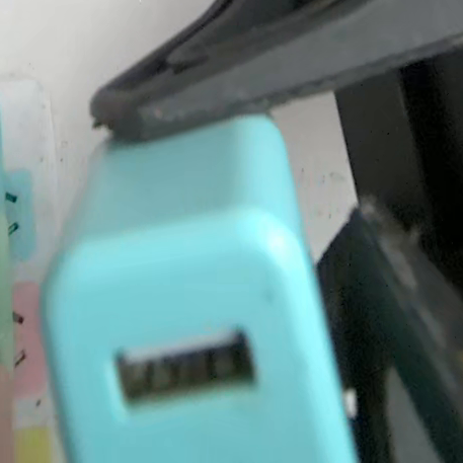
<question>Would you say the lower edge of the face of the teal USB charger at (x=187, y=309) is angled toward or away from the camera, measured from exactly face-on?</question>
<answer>Away</answer>
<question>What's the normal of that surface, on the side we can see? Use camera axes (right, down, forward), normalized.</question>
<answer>(0.04, 0.43, -0.90)</answer>
